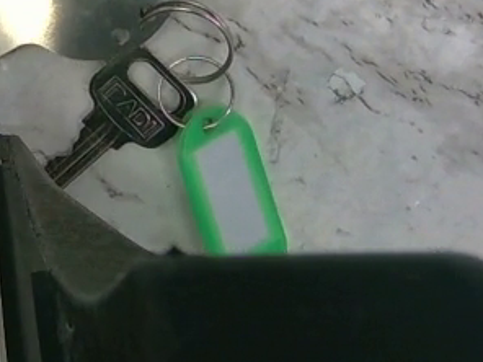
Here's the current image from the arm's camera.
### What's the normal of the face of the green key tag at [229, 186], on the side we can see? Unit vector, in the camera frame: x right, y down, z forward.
x=0.18, y=0.36, z=-0.92

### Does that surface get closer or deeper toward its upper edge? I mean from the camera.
Closer.

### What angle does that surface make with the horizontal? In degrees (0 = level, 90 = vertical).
4°.

